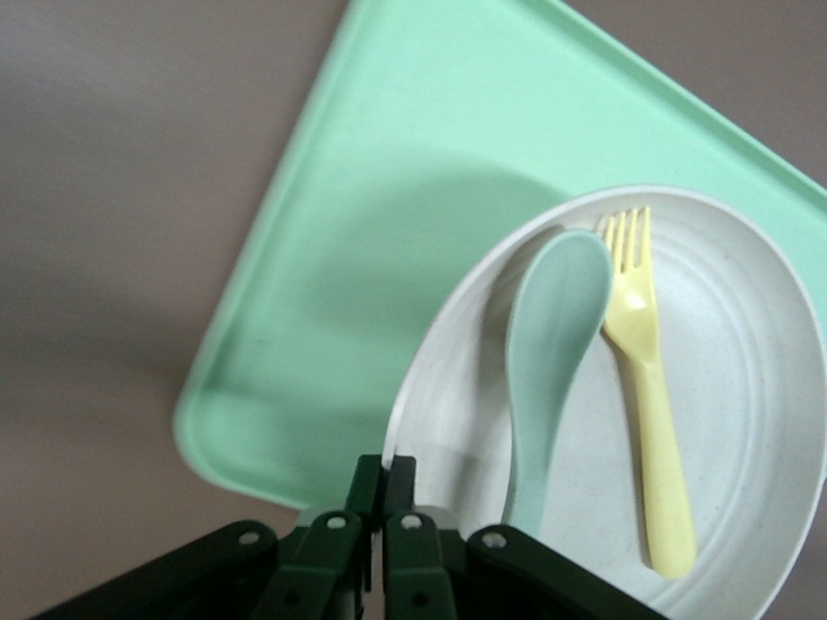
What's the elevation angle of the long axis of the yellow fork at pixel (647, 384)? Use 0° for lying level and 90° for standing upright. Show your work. Ends: upper (619, 212); lower (678, 578)
Axis, lower to upper (right, down, forward): (-0.23, -0.96, -0.14)
Up: (0.19, 0.20, -0.96)
Result: 6 degrees
